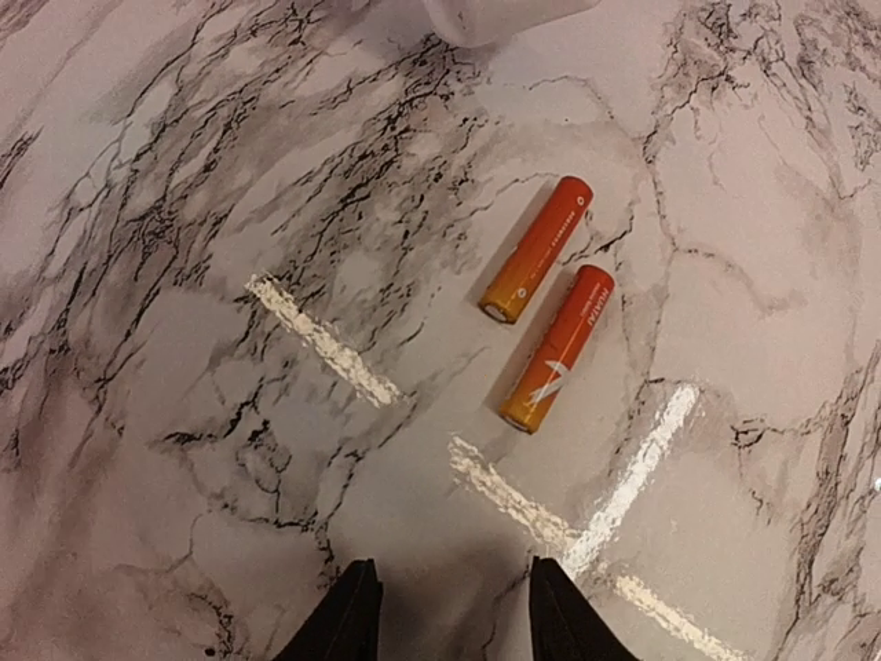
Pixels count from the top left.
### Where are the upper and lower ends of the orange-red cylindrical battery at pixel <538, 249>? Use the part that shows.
<582, 180> and <493, 318>

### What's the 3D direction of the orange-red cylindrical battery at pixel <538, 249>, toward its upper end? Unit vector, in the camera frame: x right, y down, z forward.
[0.55, -0.80, 0.23]

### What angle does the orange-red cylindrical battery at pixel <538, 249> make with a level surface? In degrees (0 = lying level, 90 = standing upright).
1°.

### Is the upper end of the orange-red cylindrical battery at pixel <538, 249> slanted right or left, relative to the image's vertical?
Right.

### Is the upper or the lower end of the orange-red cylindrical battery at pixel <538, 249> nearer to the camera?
The lower end.

